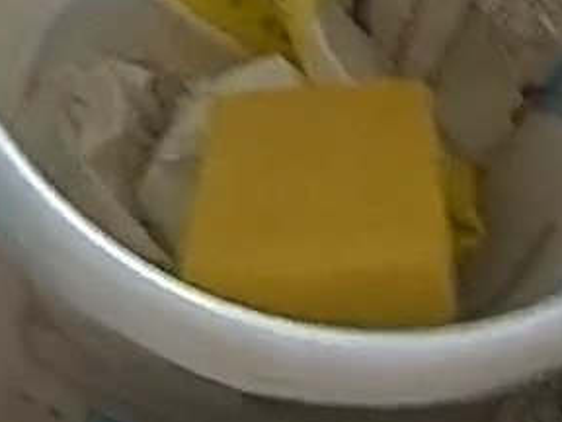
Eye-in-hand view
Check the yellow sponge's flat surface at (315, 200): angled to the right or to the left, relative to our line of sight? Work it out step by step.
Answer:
Normal (right, down, forward): (-0.11, -0.81, -0.58)
Result: to the left
